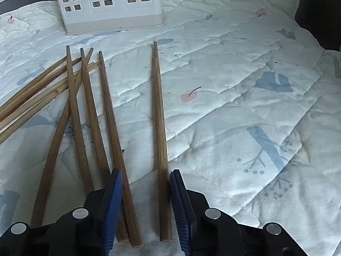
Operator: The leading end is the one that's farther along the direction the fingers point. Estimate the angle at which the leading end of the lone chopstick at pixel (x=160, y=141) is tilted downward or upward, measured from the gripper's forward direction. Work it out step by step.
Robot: Ends: upper (x=152, y=42); lower (x=165, y=241)
Axis, lower to upper (right, down, forward): x=-0.08, y=-0.74, z=0.66
Fingers: x=-0.13, y=-0.28, z=0.95
Result: 32° upward.
